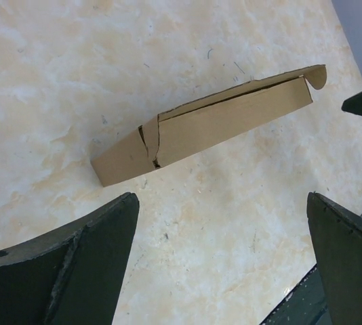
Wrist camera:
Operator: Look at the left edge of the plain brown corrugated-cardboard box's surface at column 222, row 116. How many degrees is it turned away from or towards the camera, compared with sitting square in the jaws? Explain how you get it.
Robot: Normal (right, down, forward): [0.54, 0.03, -0.84]
Line between the fingertips: [0.99, 0.00, -0.14]
Result: 41 degrees towards the camera
